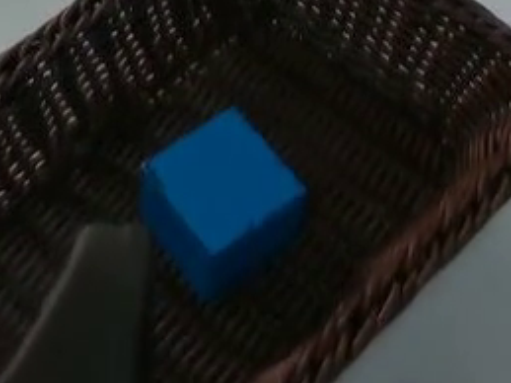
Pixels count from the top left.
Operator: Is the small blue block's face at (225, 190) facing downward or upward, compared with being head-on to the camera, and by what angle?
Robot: 29 degrees upward.
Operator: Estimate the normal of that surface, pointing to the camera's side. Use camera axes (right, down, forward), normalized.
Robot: (0.10, -0.48, -0.87)
